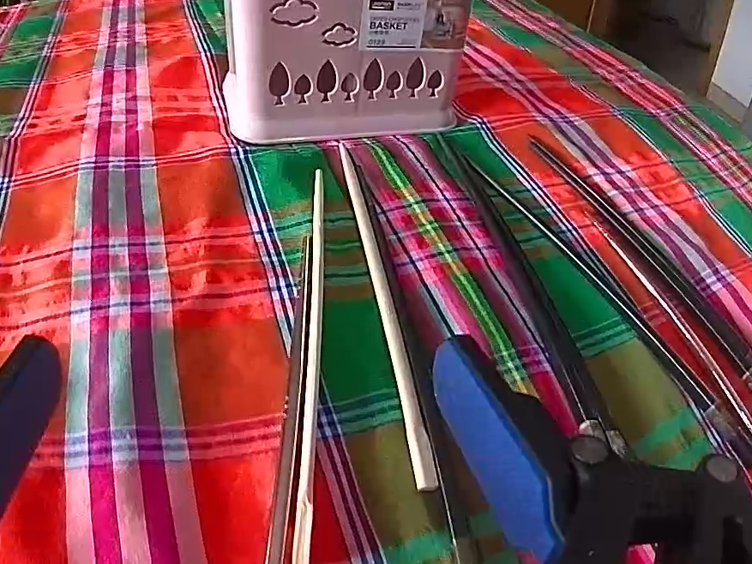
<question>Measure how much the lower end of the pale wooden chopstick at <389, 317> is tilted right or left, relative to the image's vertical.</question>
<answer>14 degrees right.</answer>
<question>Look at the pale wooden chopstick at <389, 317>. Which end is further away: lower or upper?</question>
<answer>The upper end.</answer>
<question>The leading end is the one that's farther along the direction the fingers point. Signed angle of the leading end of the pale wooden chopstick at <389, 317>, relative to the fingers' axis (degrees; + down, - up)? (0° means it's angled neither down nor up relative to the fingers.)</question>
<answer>-23</answer>
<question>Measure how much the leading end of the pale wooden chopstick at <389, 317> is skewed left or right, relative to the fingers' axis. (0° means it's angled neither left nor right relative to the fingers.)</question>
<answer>1 degree left.</answer>
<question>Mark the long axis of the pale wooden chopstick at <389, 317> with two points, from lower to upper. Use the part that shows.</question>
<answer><428, 491> and <341, 143></answer>
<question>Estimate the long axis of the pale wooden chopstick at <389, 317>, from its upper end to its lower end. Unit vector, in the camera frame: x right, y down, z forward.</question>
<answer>x=0.20, y=0.74, z=-0.64</answer>
